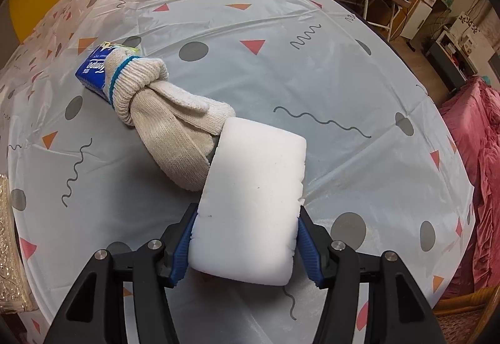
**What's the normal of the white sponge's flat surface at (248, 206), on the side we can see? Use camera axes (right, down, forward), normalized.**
x=0.08, y=-0.35, z=-0.93

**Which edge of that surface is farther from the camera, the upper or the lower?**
the upper edge

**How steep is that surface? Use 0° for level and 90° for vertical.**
7 degrees

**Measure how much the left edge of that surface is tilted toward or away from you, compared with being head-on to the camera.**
4 degrees toward me

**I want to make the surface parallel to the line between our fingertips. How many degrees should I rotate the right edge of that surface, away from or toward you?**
turn it 3 degrees toward me

